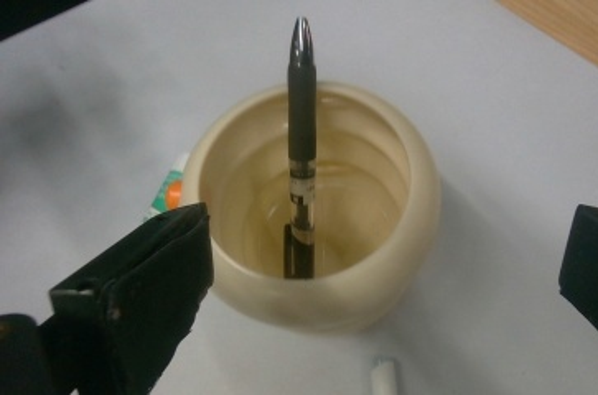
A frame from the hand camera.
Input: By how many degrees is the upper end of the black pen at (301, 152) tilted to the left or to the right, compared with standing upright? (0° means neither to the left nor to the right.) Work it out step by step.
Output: Ends: upper (302, 17); lower (301, 277)
Axis, lower to upper (right, down, forward): x=0.00, y=-0.88, z=-0.47
Up: x=-0.17, y=-0.40, z=-0.90
Result: right by 21 degrees
